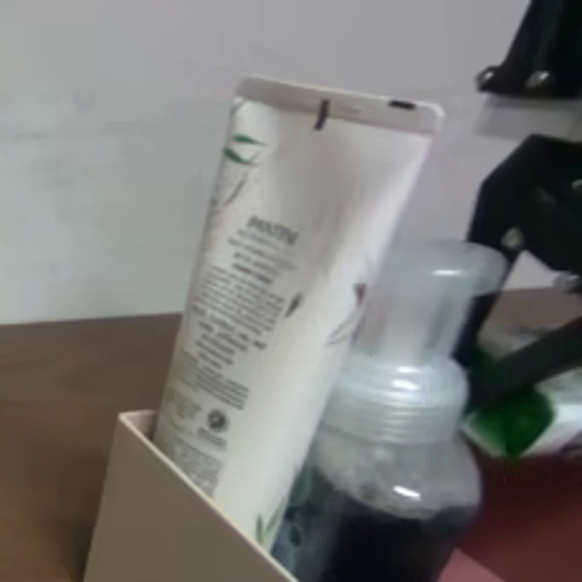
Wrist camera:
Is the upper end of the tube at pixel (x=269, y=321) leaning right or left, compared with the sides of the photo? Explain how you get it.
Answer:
Ends: upper (x=348, y=82); lower (x=200, y=528)
Result: Right.
